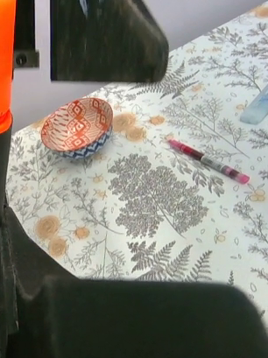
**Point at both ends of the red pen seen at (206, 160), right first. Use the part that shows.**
(247, 181) and (168, 140)

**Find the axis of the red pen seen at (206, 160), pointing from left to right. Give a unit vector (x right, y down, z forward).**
[0.64, 0.48, -0.60]

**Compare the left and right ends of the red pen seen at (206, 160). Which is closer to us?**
right

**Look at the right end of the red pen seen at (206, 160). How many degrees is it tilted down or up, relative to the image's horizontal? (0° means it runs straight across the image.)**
27° down

